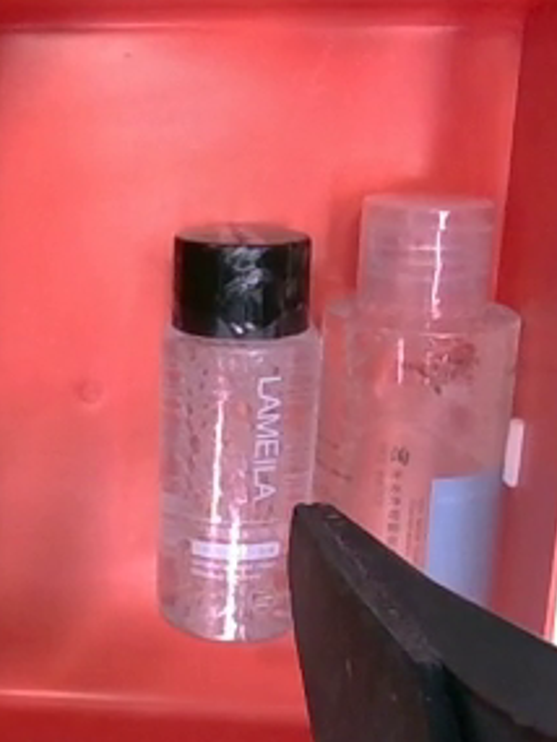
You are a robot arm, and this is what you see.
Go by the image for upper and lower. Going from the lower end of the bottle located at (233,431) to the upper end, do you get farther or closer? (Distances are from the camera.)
closer

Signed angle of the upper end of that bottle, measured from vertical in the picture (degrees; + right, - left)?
6

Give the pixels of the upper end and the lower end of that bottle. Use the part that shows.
(256,224) and (209,638)

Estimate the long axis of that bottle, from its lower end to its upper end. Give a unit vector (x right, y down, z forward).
x=0.12, y=-0.97, z=-0.22

